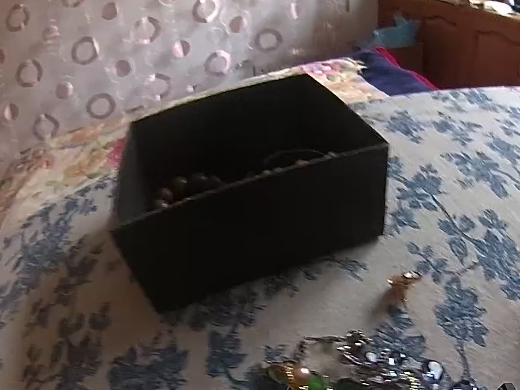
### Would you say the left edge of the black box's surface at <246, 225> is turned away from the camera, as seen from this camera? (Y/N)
N

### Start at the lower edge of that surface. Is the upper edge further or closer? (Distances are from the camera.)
closer

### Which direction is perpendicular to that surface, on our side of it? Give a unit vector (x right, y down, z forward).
(0.23, 0.51, -0.83)

